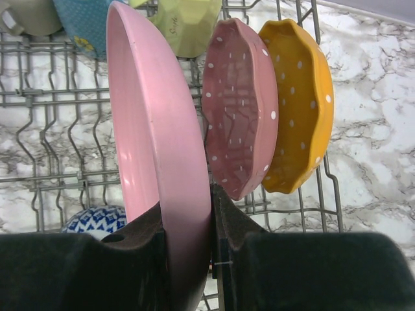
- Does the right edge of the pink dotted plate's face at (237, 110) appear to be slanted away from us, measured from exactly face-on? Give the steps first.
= Normal (right, down, forward): [-0.97, 0.06, -0.22]
Result: No
